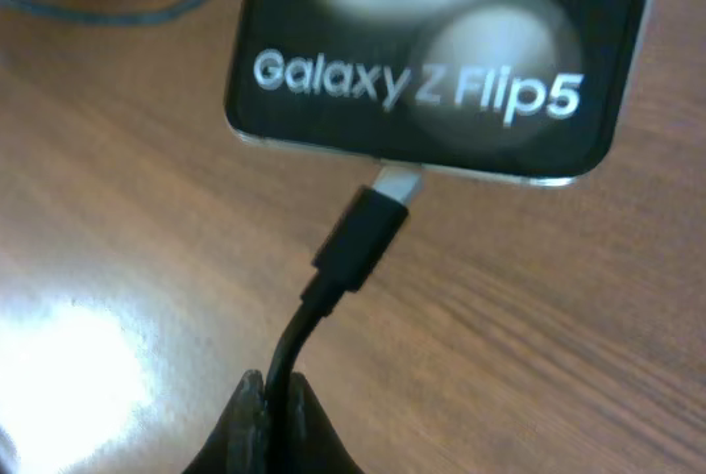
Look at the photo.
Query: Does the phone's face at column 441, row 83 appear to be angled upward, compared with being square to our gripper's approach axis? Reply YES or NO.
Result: YES
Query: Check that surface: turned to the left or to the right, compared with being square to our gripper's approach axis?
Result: left
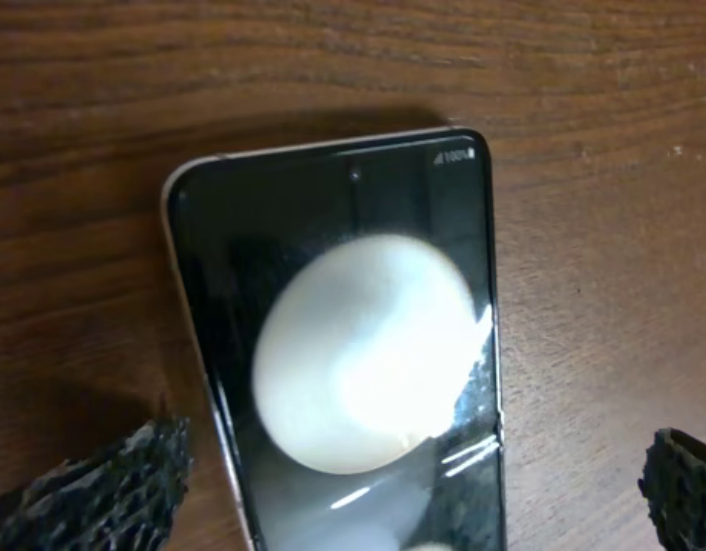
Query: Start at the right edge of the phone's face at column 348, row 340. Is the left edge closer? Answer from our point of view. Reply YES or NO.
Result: YES
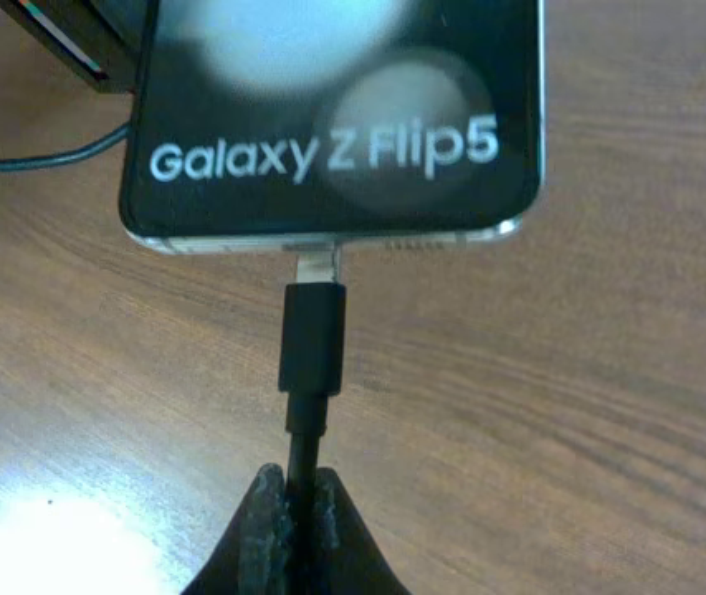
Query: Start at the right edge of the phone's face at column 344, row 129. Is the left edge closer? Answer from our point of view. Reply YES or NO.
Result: NO
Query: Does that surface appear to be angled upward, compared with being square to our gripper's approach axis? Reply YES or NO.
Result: YES
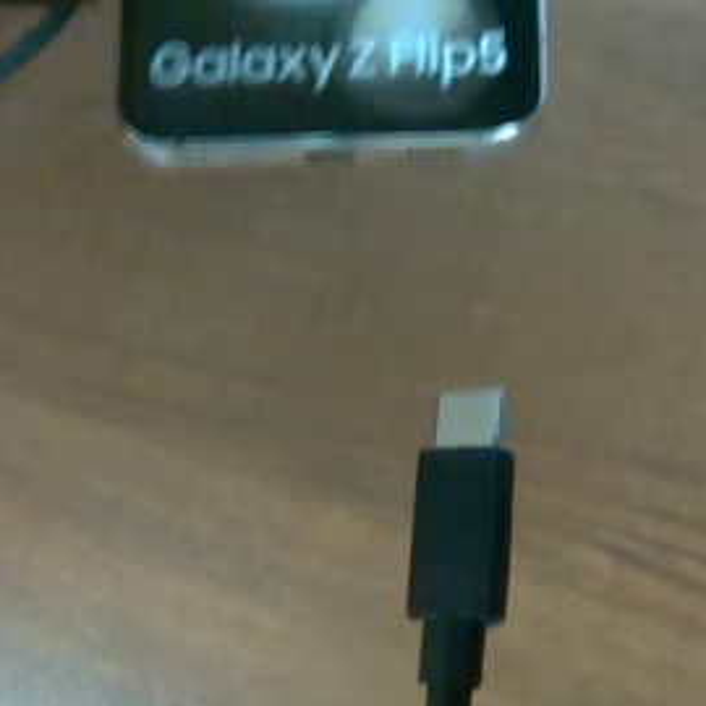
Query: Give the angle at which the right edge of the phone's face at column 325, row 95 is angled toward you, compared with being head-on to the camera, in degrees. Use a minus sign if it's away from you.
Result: 10
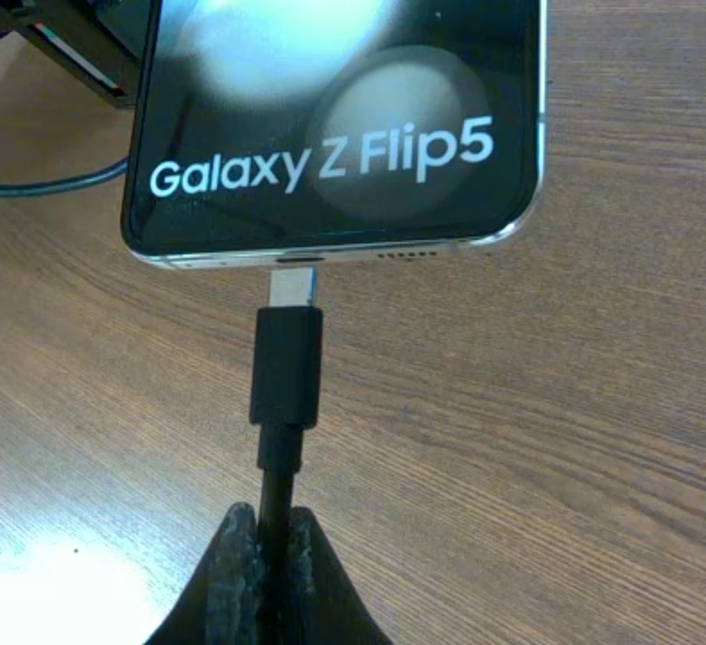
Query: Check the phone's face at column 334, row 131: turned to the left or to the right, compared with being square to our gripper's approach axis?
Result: left
